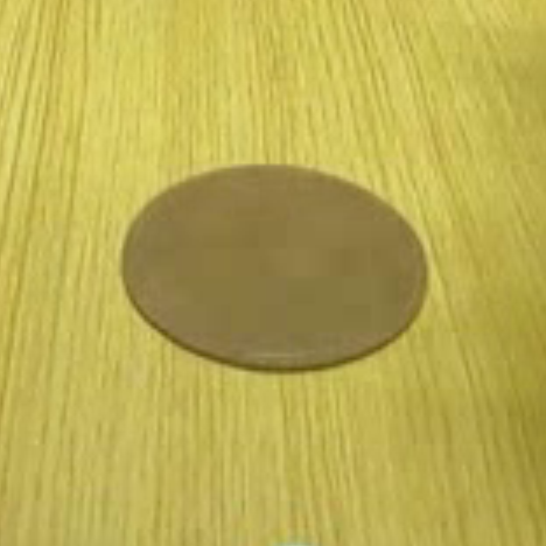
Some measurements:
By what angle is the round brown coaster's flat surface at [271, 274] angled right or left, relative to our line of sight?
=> 6° right.
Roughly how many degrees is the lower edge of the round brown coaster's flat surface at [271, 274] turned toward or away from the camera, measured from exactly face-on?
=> 46° toward the camera.
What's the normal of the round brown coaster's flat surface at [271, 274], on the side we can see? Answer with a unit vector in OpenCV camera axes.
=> x=0.07, y=-0.71, z=-0.70
